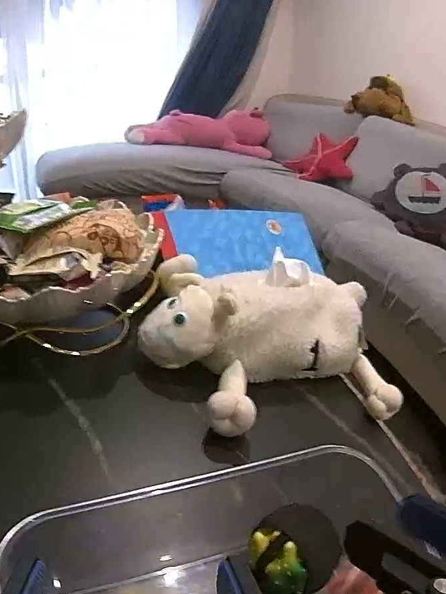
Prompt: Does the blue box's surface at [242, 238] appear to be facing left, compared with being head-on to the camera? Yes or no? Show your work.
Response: Normal (right, down, forward): [0.42, -0.45, -0.79]
Result: No

